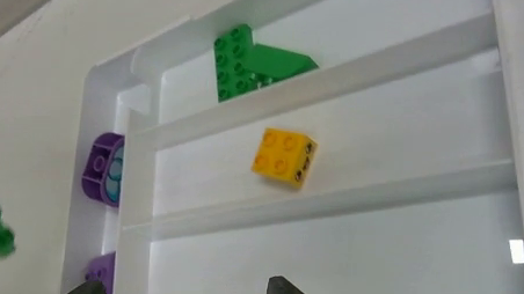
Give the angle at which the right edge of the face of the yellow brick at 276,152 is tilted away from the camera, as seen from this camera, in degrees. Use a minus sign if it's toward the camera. -30
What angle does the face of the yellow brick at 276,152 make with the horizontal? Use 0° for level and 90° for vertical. 3 degrees
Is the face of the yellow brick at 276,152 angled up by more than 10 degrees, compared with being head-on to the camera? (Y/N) Y
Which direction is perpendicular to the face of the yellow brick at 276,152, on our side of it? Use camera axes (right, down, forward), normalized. x=-0.51, y=-0.31, z=-0.80
